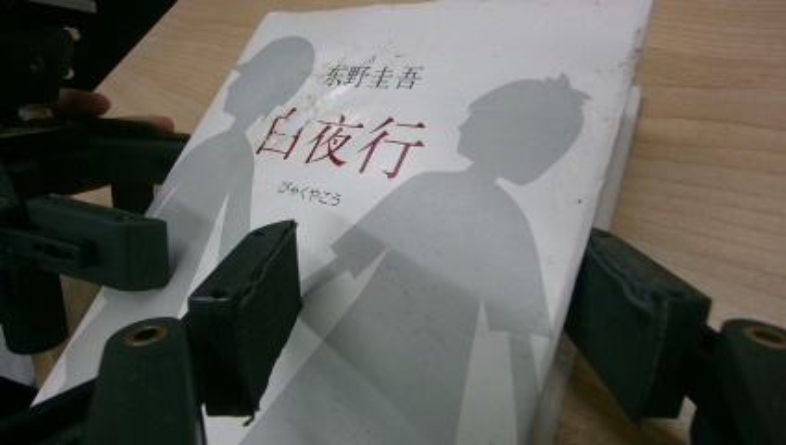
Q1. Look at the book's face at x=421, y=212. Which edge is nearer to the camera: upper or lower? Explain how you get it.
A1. Normal (right, down, forward): x=-0.40, y=-0.42, z=-0.82
Result: Lower

